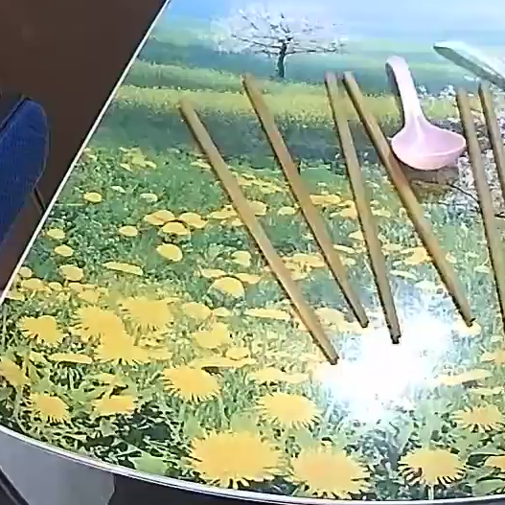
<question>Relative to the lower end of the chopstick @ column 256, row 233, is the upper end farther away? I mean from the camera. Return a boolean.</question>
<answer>true</answer>
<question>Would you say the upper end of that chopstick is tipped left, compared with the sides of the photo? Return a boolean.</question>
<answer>true</answer>
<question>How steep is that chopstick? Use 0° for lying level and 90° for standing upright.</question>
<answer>0°</answer>
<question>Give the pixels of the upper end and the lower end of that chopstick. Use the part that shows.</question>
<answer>column 183, row 99 and column 337, row 361</answer>
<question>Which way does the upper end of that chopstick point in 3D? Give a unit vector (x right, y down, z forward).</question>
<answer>x=-0.40, y=-0.74, z=0.54</answer>
